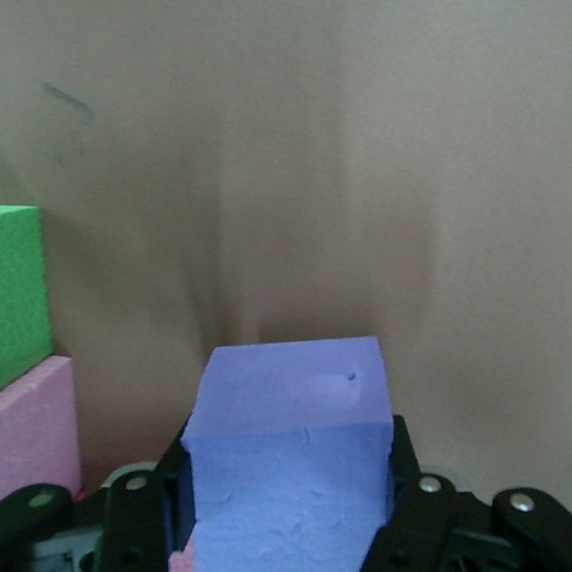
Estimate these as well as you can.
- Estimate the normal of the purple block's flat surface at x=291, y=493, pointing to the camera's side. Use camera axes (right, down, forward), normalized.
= [-0.01, 0.24, -0.97]
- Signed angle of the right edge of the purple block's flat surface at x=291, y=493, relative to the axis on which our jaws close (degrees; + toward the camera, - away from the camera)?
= -4
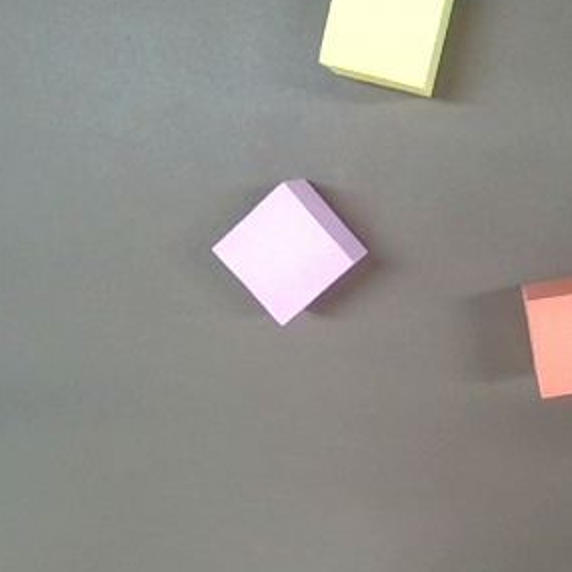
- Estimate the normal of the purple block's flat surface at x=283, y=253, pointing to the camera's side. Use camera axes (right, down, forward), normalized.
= [-0.24, 0.16, -0.96]
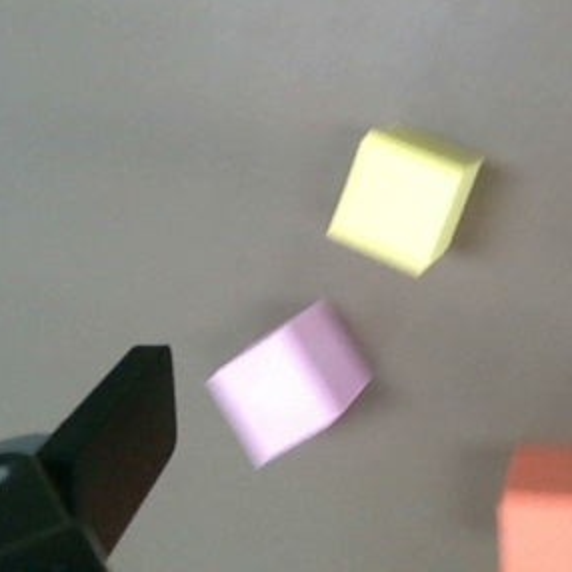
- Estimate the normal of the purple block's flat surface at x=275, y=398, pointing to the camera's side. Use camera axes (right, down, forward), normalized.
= [-0.41, 0.25, -0.88]
